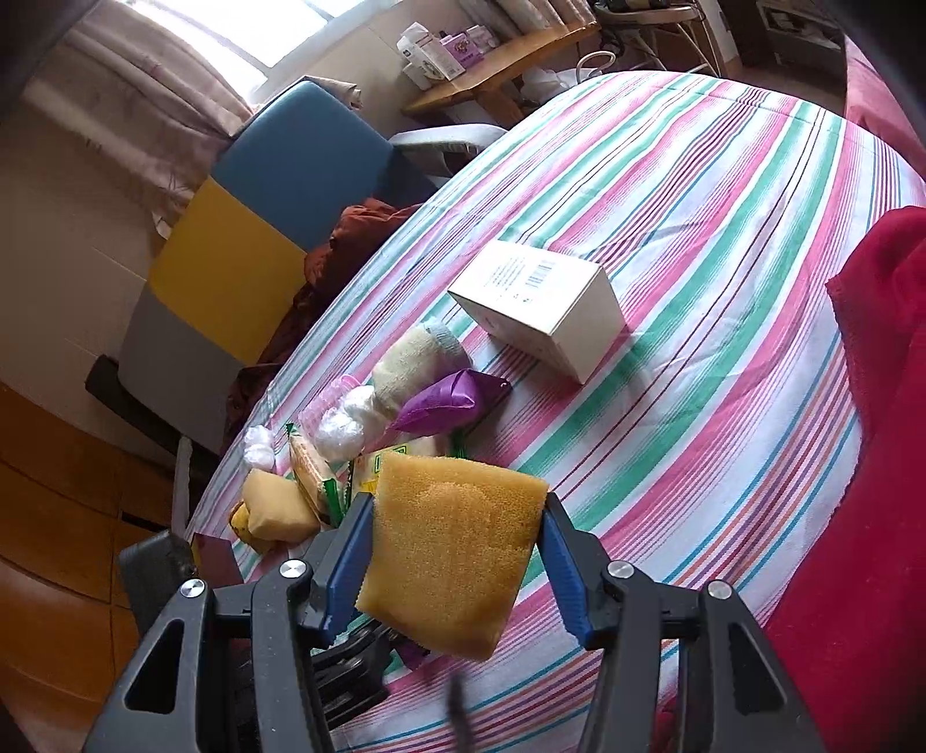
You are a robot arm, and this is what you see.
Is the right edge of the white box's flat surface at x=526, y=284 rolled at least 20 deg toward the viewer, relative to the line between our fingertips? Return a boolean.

true

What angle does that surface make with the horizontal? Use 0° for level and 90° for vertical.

2 deg

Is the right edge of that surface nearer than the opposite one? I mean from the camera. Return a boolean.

true

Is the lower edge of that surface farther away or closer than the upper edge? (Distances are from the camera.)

closer

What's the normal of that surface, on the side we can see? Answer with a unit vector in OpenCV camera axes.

(-0.57, -0.46, -0.68)

